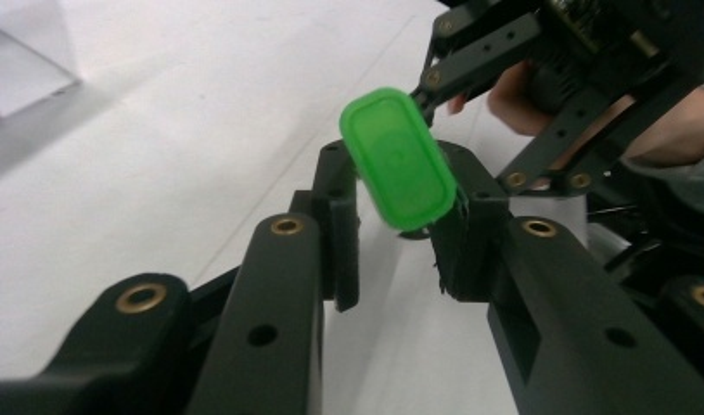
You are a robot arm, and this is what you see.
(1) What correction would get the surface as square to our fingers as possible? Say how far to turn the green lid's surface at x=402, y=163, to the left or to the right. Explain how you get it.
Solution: Normal (right, down, forward): x=-0.12, y=0.01, z=-0.99
Fingers: x=0.04, y=-0.30, z=0.95
Result: Turn it to the right by 5°.
